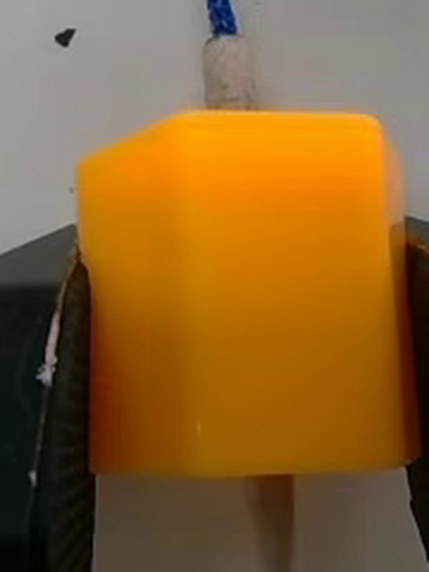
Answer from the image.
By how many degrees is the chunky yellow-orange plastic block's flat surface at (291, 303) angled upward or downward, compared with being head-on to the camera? upward by 6 degrees
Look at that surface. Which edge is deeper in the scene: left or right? the right edge
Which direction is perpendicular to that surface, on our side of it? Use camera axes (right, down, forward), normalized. (0.24, -0.12, -0.96)
